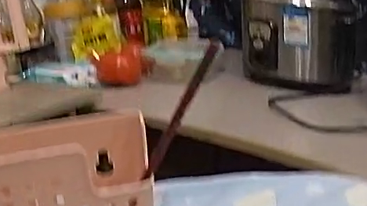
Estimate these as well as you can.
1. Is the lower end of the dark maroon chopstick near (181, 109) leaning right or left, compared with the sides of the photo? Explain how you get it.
Ends: lower (145, 179); upper (216, 40)
Result: left
